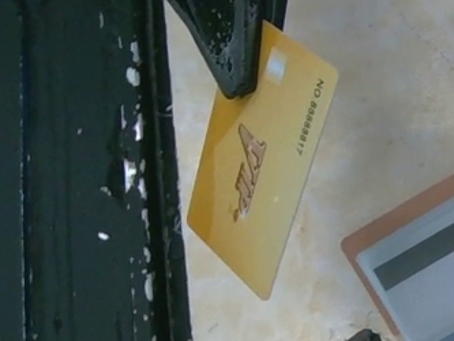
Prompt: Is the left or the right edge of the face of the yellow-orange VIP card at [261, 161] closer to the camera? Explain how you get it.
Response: Normal (right, down, forward): (-0.84, 0.01, -0.54)
Result: The right edge

